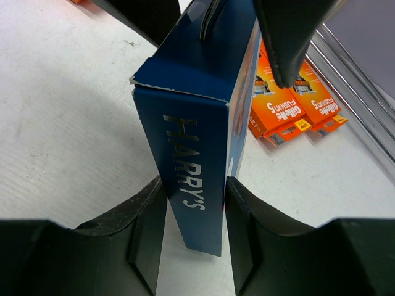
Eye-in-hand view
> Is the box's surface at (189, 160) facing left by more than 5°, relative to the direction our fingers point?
Yes.
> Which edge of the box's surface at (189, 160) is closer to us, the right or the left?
Right.
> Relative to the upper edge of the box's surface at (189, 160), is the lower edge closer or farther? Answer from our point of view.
Farther.
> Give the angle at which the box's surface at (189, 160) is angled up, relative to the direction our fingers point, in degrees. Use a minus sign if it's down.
-4
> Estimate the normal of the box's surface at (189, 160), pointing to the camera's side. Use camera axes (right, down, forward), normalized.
x=-0.24, y=0.78, z=-0.58
